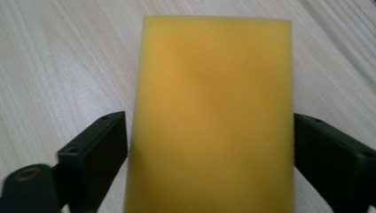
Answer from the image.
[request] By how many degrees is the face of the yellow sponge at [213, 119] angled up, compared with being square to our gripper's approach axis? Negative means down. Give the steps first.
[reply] Normal (right, down, forward): x=-0.01, y=-0.08, z=-1.00
Fingers: x=-0.01, y=-0.31, z=0.95
Result: 23
